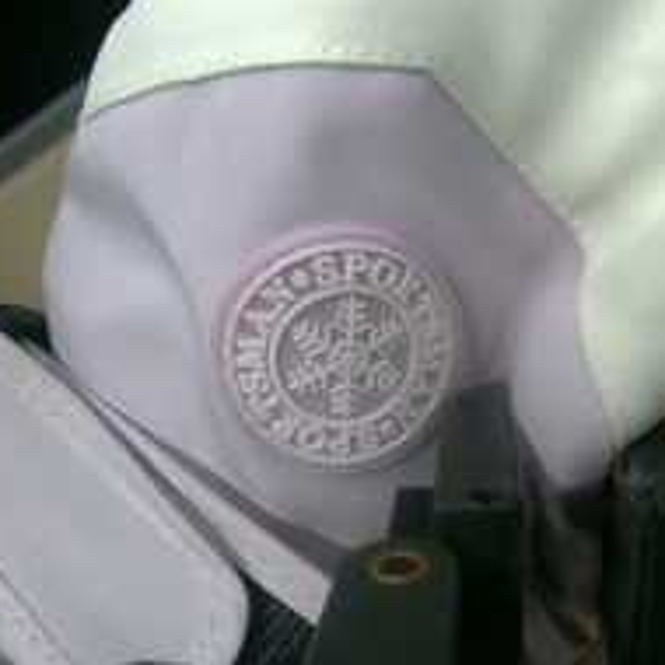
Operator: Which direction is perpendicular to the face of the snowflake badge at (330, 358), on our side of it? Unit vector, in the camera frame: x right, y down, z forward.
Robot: x=-0.01, y=0.19, z=-0.98
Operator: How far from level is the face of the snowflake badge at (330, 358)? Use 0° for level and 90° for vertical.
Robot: 52°
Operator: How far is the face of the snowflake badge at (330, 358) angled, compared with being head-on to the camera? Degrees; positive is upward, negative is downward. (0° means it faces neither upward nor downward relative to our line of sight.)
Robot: -13
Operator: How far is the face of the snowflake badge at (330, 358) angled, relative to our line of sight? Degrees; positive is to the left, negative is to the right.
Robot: 1
